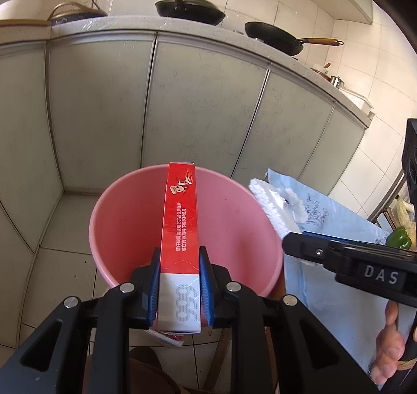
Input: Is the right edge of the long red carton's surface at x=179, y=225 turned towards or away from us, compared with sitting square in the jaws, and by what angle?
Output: 3 degrees away from us
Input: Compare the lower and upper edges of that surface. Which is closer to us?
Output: the lower edge
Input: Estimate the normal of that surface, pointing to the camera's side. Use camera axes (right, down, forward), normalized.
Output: x=0.18, y=-0.67, z=-0.72
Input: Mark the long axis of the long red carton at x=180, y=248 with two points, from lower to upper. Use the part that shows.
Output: x=180, y=333 and x=180, y=162
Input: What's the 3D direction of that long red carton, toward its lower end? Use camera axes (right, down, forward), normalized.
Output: x=0.10, y=0.75, z=-0.65
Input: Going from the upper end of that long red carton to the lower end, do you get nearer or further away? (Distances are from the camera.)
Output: nearer
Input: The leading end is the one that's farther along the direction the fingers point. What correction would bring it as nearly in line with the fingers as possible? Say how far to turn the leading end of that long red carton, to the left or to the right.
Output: 0 degrees
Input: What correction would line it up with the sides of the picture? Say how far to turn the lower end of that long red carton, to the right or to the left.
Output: 0 degrees
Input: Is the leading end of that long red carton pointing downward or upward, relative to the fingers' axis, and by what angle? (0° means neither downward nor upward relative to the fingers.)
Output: 36 degrees upward
